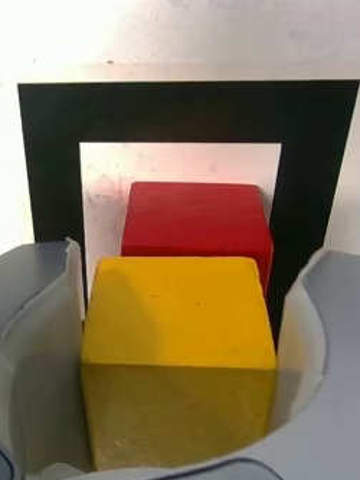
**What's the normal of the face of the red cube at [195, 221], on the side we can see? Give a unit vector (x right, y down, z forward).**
[0.05, -0.86, -0.51]

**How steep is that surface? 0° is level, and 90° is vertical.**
89°

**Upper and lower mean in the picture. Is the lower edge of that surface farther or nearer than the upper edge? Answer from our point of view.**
nearer

